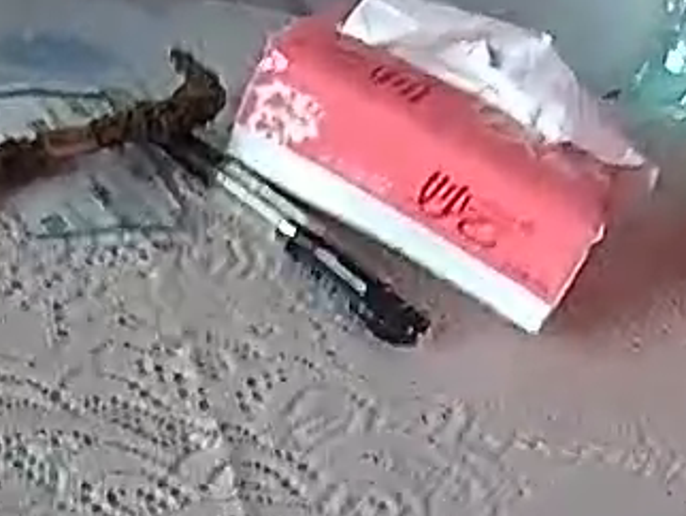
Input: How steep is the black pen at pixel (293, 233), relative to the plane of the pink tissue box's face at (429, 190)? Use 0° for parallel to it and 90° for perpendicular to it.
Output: 22°
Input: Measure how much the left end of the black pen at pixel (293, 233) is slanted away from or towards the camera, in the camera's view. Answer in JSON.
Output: {"direction": "away", "degrees": 27}
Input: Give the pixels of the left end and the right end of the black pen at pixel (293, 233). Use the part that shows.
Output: (165, 129) and (416, 343)
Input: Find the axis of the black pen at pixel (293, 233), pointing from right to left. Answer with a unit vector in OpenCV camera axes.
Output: [-0.68, -0.61, 0.41]
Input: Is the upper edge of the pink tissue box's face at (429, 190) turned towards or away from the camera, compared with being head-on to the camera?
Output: towards
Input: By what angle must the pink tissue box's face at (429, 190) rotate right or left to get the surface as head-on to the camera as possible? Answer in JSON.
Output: {"turn": "right", "degrees": 15}
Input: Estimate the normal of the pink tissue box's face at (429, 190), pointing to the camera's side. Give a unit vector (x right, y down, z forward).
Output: [-0.30, 0.37, -0.88]
